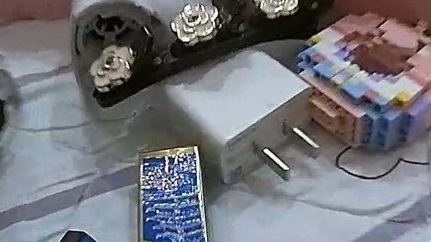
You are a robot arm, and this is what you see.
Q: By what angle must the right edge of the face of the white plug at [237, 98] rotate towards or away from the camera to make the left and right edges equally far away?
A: turn it away from the camera by 3°
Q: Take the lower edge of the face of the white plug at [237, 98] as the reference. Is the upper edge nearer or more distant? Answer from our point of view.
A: more distant
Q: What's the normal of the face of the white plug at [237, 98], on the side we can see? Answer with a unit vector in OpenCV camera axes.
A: (-0.08, -0.63, -0.77)
